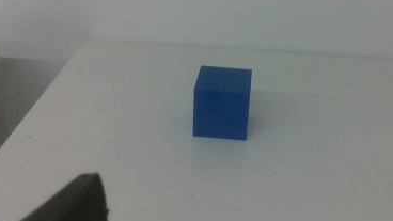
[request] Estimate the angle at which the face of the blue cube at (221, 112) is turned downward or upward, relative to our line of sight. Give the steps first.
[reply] Normal (right, down, forward): x=-0.15, y=0.57, z=-0.81
Result: 35 deg downward.
